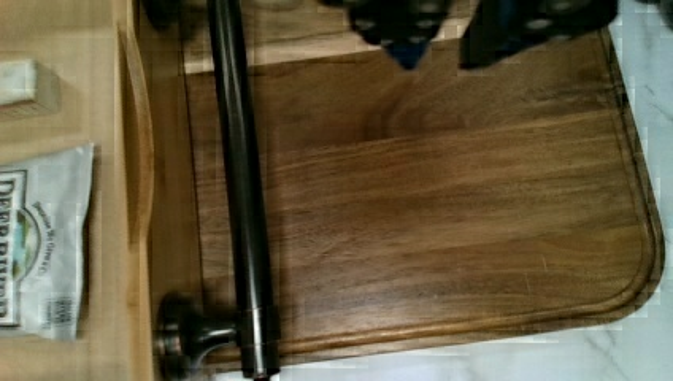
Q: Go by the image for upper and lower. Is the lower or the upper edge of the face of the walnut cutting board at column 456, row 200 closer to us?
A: Lower.
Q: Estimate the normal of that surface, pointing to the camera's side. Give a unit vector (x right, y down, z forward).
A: [-0.05, -0.21, -0.98]
